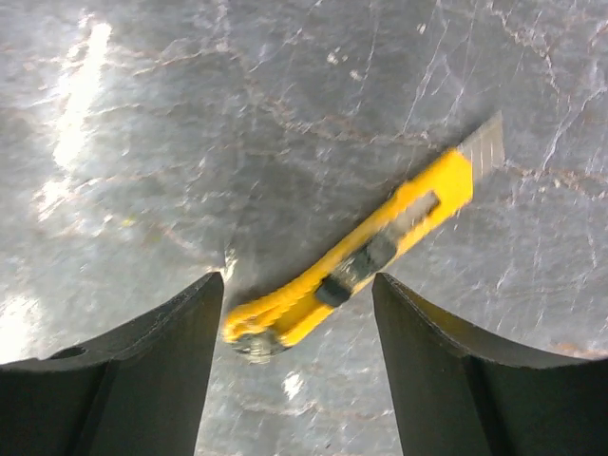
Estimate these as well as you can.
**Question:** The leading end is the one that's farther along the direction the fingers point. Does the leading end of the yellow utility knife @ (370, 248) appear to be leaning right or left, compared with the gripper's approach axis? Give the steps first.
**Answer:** Ends: right (513, 127); left (238, 359)
Axis, left to right (right, down, forward): (0.75, -0.65, -0.08)
Fingers: (-0.01, -0.76, 0.65)
Result: right

